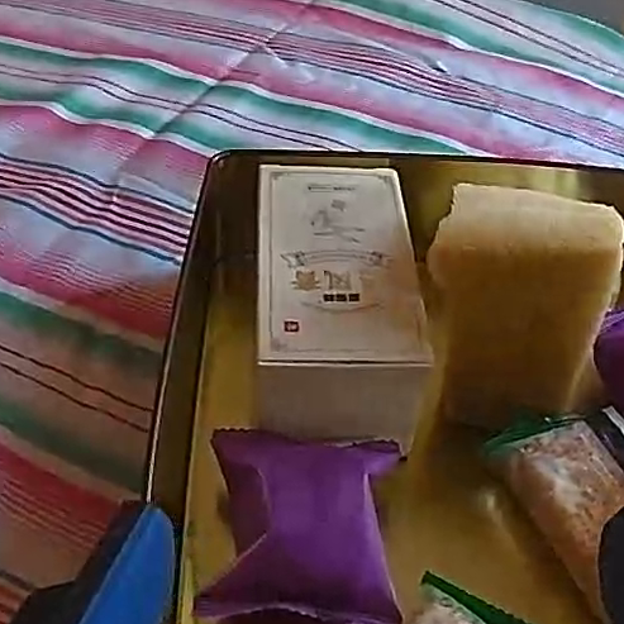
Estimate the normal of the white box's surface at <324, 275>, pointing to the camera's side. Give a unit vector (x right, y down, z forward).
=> (0.05, -0.69, -0.72)
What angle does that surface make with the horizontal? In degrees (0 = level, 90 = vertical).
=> 1°
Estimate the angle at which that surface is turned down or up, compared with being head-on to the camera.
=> up by 47°
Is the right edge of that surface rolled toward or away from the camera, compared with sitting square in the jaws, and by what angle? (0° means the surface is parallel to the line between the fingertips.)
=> away from the camera by 6°
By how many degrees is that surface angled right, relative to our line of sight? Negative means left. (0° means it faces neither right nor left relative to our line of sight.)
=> 5
